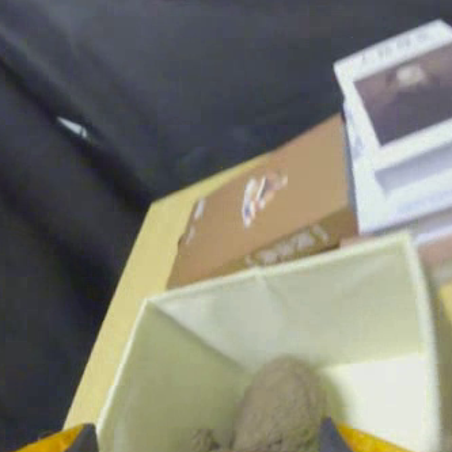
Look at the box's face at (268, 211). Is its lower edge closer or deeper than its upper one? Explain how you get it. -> Normal (right, down, forward): (-0.72, -0.54, -0.43)
Result: closer
